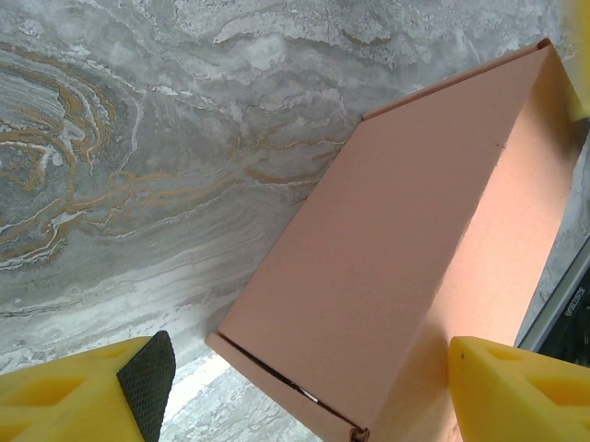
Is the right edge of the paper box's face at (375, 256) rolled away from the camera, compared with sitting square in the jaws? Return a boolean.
false
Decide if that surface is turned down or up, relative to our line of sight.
up
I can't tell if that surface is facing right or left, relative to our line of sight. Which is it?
left
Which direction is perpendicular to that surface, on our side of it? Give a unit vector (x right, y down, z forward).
x=-0.68, y=-0.62, z=-0.39
